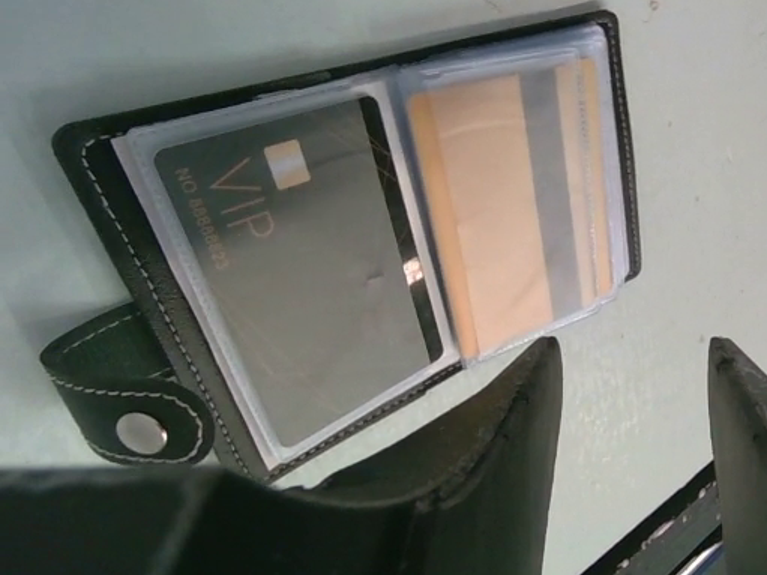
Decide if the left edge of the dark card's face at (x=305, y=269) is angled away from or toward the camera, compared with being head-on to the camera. Toward.
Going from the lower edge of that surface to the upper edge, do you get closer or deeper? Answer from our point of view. Closer.
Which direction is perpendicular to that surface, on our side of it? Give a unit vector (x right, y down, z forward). [0.44, 0.28, -0.85]
